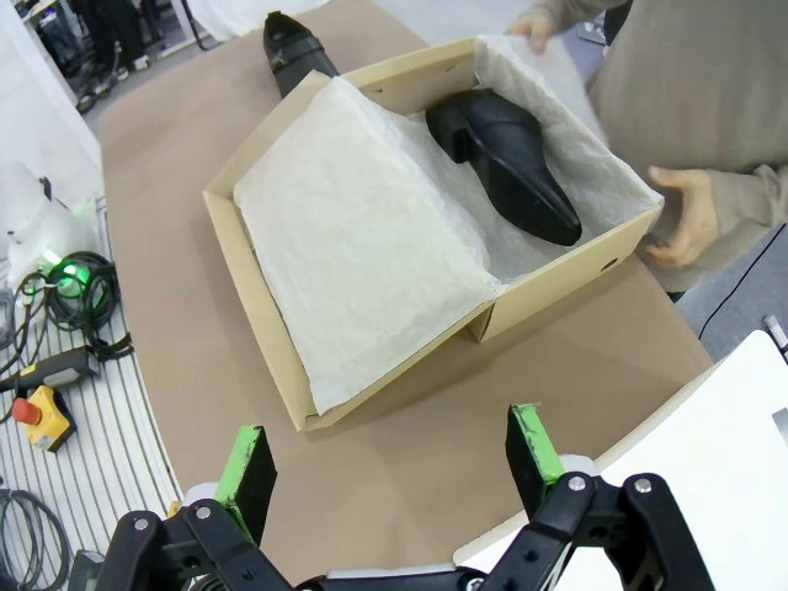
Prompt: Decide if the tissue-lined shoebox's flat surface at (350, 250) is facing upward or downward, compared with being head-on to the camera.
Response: Up.

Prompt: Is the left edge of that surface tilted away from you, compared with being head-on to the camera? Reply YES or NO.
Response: YES

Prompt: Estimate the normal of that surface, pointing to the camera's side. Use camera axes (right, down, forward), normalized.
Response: x=-0.55, y=-0.08, z=-0.83

